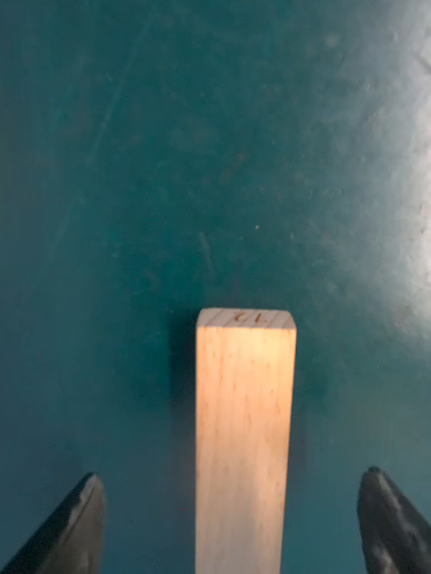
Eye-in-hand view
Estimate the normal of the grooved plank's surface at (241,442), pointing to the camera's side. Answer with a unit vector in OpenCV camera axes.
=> [-0.05, 0.23, -0.97]
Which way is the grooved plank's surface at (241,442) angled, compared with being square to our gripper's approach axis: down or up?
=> up
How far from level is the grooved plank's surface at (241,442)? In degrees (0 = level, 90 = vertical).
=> 3 degrees
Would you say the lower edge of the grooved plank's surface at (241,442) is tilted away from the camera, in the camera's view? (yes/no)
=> yes
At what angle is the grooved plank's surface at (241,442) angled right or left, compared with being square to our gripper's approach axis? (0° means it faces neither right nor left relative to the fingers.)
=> left by 1 degree
